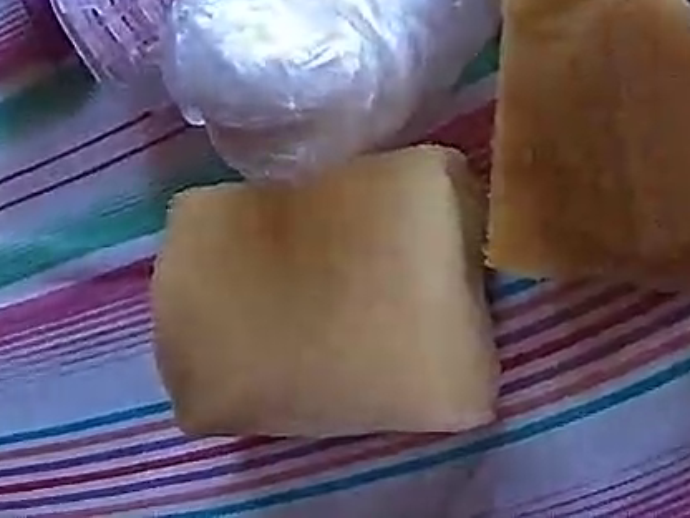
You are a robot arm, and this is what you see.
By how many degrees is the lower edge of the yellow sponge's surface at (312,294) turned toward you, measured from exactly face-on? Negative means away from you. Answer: 0
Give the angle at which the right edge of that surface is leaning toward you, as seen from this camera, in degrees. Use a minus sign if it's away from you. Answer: 35
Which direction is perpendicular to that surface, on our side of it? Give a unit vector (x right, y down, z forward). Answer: (-0.55, -0.03, -0.83)
